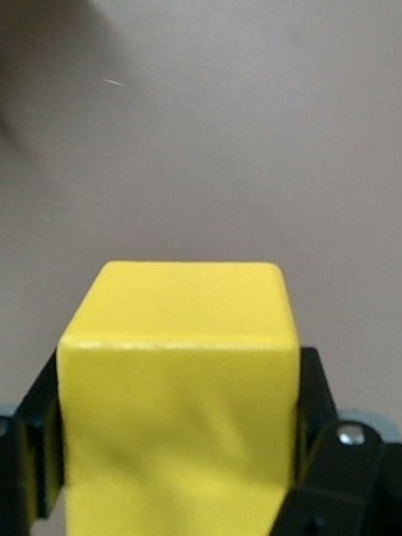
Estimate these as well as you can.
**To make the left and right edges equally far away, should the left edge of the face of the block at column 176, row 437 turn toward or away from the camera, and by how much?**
Turn it toward the camera by 4 deg

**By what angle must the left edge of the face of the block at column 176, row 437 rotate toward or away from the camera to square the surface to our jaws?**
0 deg

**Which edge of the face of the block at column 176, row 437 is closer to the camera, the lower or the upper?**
The upper edge

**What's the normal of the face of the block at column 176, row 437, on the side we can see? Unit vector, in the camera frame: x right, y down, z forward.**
(-0.03, 0.24, -0.97)

